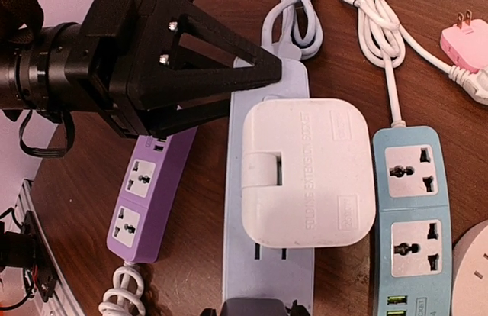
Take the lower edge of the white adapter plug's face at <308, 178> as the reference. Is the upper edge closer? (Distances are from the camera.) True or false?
False.
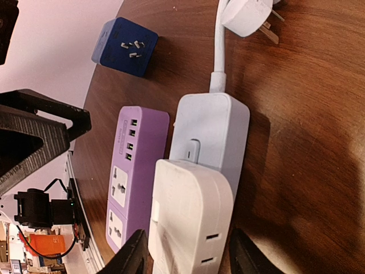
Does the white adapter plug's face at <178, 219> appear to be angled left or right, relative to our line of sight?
Left.
